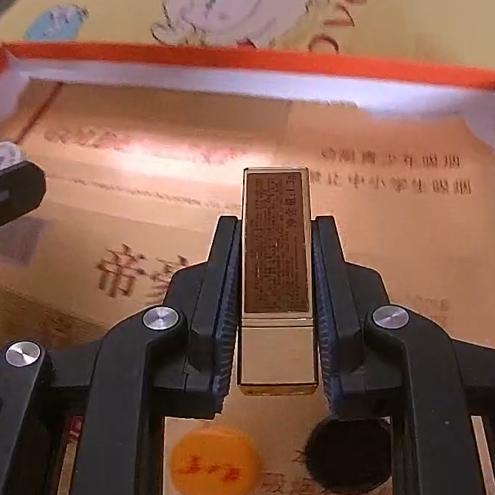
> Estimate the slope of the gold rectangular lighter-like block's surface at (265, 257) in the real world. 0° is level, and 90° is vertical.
5°
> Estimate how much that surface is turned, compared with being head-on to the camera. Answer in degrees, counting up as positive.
30
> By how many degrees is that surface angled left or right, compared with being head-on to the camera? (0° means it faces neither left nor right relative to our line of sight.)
left by 6°
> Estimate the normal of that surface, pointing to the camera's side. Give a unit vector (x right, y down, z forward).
x=-0.12, y=-0.52, z=-0.85
